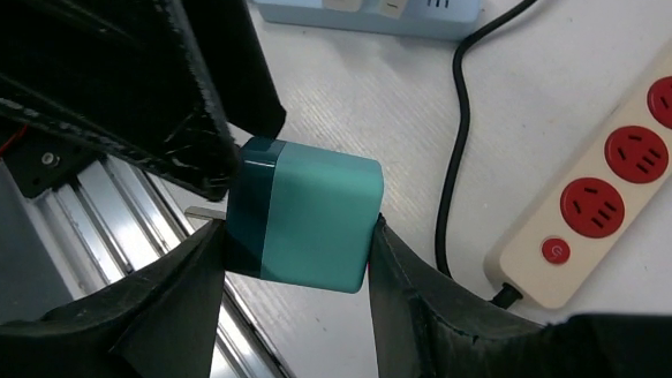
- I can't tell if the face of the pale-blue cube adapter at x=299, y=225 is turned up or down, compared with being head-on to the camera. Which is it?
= Down.
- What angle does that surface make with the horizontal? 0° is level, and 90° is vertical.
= 30 degrees.
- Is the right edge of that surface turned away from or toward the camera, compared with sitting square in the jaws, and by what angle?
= Toward the camera by 2 degrees.
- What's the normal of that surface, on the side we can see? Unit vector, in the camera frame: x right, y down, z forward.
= (0.00, 0.24, -0.97)
